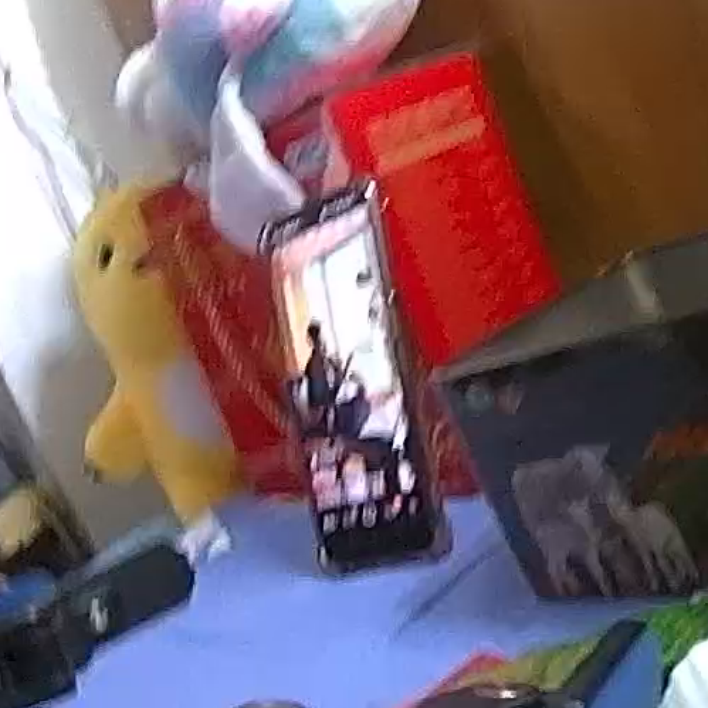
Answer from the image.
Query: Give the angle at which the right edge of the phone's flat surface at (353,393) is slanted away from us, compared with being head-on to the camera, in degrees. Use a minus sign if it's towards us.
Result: -44
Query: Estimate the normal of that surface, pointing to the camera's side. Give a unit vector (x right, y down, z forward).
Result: [-0.69, 0.03, -0.73]
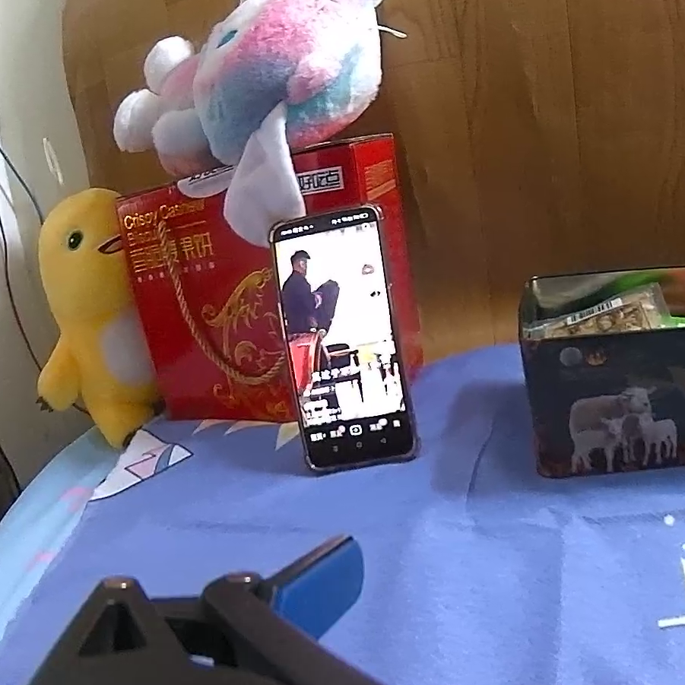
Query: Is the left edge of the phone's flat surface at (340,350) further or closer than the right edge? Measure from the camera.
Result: further
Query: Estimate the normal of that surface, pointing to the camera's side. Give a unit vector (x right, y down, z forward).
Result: [-0.20, 0.02, -0.98]
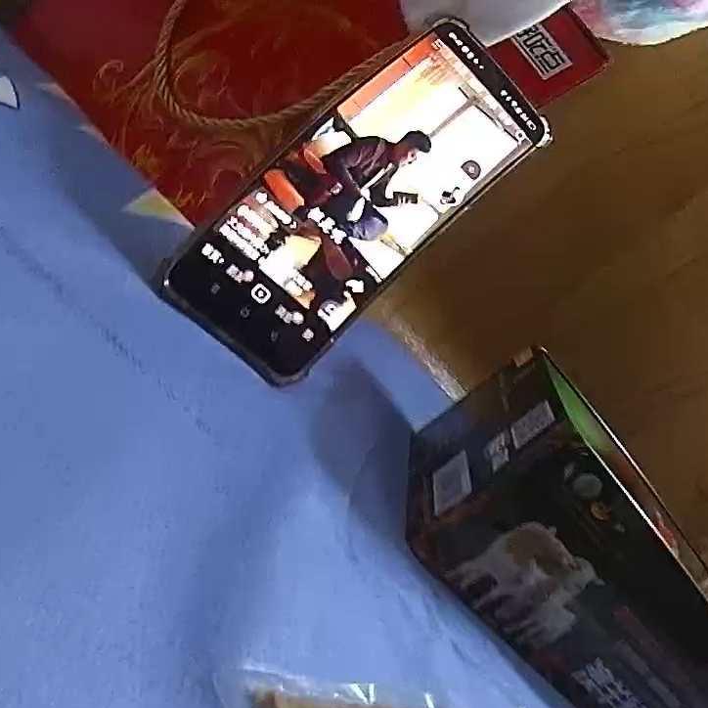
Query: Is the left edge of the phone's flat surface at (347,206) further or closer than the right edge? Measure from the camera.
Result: closer
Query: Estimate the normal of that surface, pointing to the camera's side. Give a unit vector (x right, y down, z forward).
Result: [0.28, 0.19, -0.94]
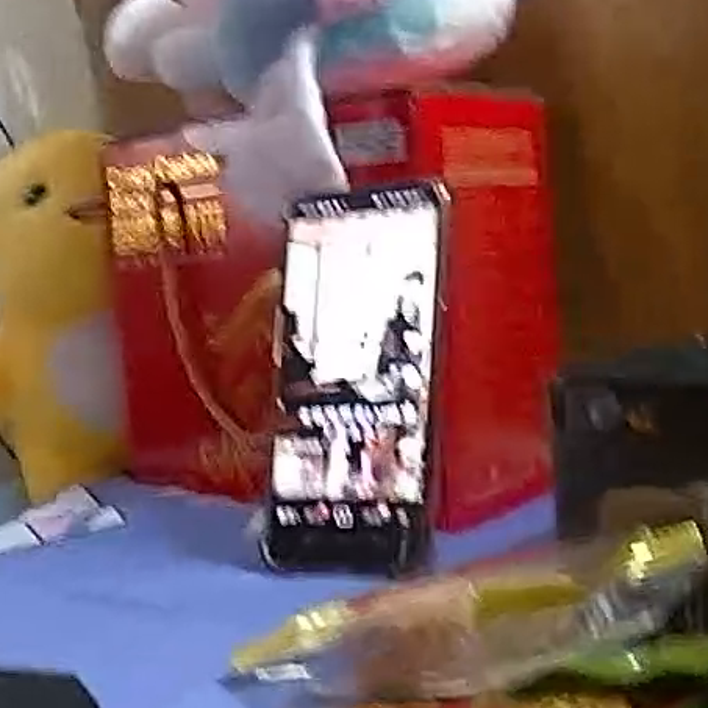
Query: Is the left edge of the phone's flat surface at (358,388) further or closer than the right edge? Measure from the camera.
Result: further
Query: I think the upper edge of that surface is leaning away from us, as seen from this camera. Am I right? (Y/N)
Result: Y
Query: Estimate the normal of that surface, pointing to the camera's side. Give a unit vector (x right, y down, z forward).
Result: [-0.48, -0.21, -0.85]
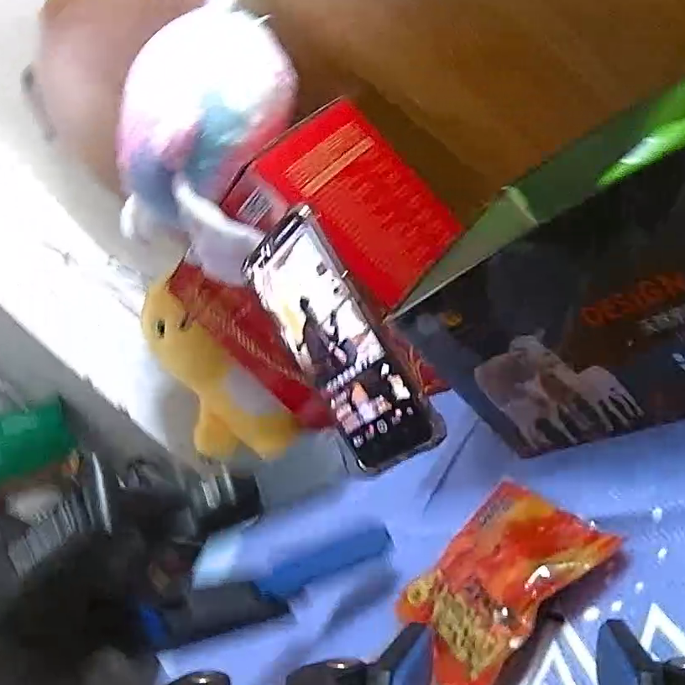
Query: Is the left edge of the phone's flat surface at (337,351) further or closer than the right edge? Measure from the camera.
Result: further
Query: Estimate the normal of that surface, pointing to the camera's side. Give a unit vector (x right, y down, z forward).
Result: [-0.65, 0.30, -0.70]
